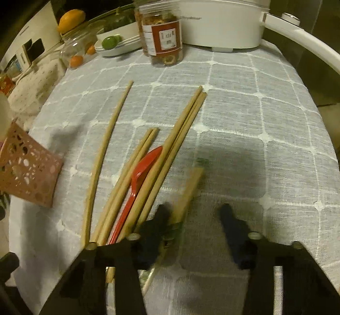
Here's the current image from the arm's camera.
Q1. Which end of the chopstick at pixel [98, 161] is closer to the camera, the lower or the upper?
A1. the lower end

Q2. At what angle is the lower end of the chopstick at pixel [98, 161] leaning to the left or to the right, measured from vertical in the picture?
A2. 16° to the left

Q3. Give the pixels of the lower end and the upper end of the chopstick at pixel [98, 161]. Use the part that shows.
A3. [85, 248] and [132, 80]

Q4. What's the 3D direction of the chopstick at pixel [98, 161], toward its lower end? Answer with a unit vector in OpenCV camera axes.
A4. (-0.12, 0.90, -0.42)

